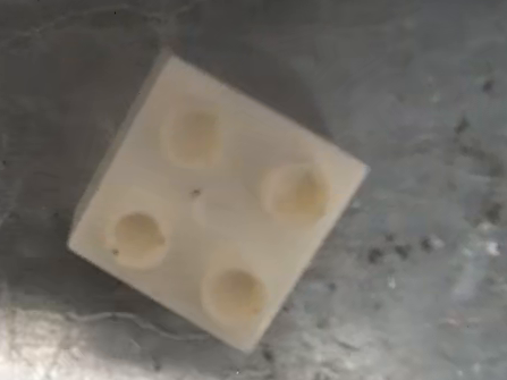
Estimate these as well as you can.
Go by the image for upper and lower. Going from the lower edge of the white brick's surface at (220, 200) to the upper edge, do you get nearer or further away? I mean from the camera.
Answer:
nearer
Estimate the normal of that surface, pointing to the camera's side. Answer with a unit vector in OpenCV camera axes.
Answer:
(0.17, 0.26, -0.95)
